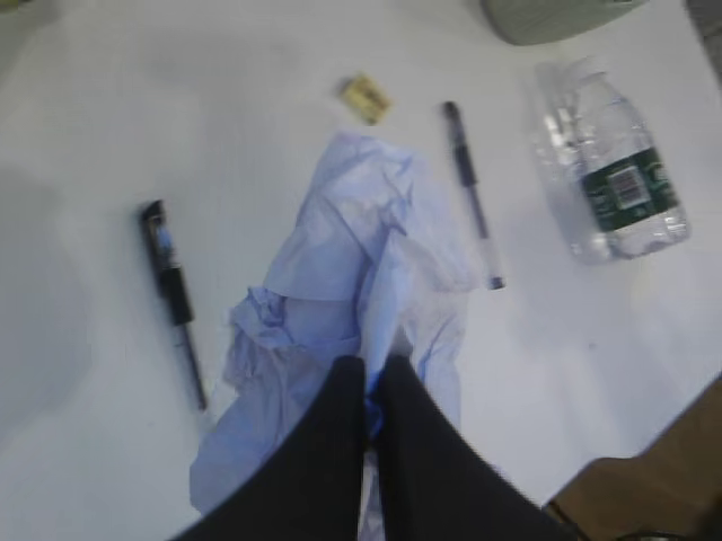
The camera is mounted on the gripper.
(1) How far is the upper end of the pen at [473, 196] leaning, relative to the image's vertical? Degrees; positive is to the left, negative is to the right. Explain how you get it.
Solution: Ends: upper [447, 102]; lower [499, 289]
Result: 16
